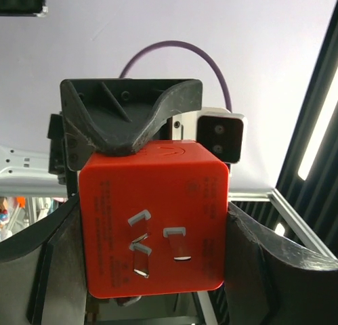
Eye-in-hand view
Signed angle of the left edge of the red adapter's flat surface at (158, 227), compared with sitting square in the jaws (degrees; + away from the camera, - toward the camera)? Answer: -6
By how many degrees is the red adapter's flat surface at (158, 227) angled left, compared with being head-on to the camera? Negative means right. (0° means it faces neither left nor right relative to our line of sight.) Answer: -6
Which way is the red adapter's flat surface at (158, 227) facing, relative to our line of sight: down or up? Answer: down
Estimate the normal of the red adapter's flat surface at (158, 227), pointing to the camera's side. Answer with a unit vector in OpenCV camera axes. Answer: x=0.13, y=0.21, z=-0.97
